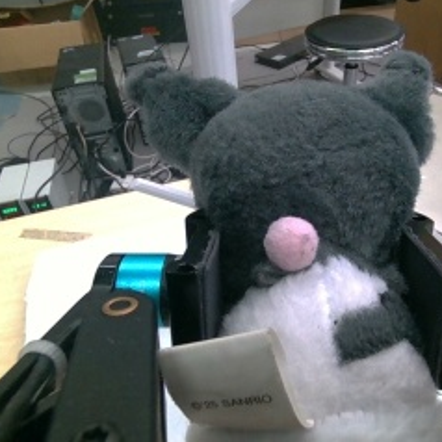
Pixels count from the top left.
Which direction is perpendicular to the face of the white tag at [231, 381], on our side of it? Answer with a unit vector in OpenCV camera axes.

(-0.31, 0.31, -0.90)

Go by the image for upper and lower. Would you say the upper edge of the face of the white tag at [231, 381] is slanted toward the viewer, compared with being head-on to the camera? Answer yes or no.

Yes

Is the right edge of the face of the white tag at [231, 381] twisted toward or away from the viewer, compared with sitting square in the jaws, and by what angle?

12 degrees toward the viewer

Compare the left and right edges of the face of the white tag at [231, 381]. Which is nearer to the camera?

The right edge

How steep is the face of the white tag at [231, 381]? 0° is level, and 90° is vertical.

67 degrees

